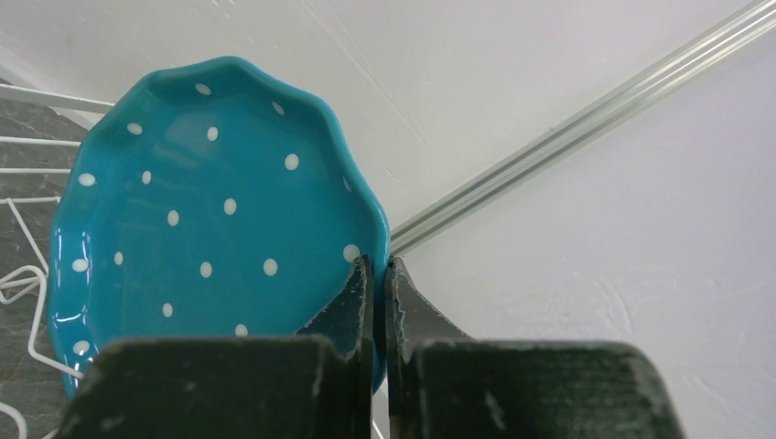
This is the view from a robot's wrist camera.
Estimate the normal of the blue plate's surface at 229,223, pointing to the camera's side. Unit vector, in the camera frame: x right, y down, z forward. [-0.37, -0.04, -0.93]
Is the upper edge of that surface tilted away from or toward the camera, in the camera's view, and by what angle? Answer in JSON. {"direction": "away", "degrees": 2}
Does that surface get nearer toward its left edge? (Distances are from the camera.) No.
